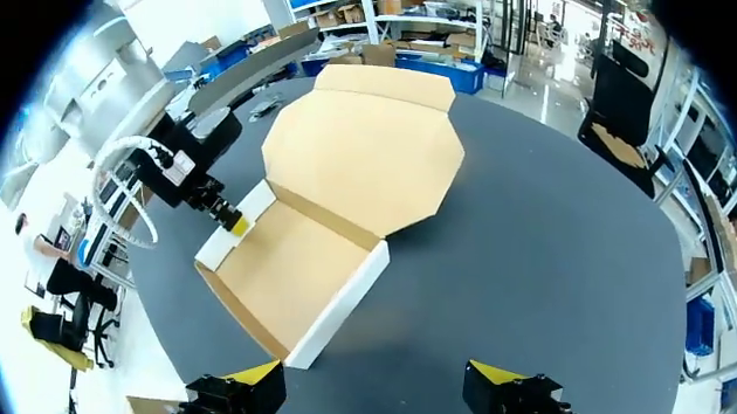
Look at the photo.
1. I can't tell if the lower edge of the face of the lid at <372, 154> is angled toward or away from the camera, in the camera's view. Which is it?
toward
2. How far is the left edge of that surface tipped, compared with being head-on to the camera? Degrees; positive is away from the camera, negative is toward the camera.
29
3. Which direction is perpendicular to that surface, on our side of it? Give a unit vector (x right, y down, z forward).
[-0.46, -0.23, -0.86]
